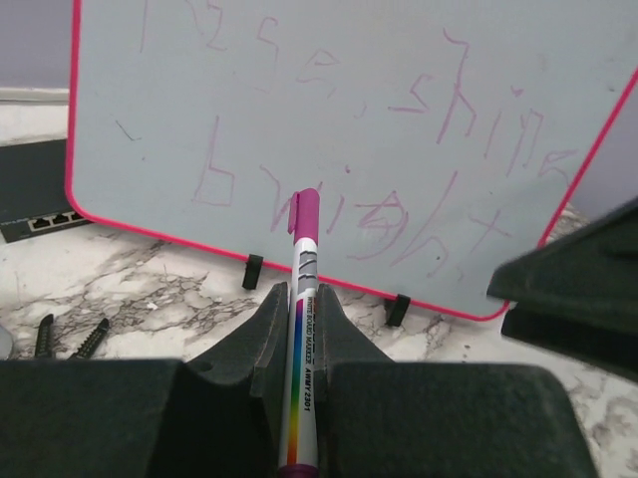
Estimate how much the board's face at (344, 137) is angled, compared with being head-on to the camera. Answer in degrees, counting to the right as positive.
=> 3
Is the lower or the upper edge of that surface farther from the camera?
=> lower
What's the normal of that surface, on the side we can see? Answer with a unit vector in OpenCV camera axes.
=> x=0.00, y=0.39, z=-0.92
